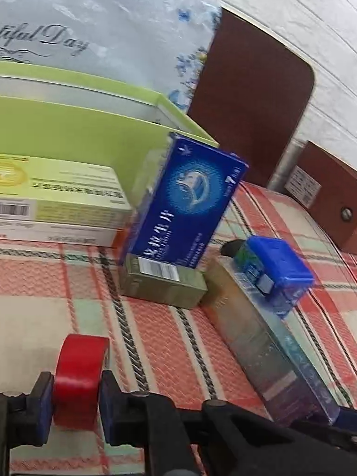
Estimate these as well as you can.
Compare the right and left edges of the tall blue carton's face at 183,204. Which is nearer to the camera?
left
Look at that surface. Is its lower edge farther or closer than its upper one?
farther
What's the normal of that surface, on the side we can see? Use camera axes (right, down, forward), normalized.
x=0.27, y=0.44, z=-0.86
